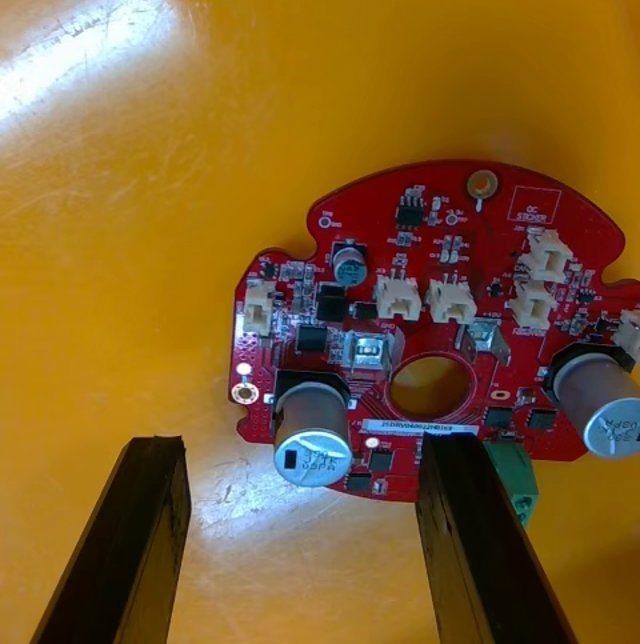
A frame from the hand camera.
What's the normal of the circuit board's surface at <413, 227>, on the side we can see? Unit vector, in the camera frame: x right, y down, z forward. x=0.05, y=0.56, z=-0.82
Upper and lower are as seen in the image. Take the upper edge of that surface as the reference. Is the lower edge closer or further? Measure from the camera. Further
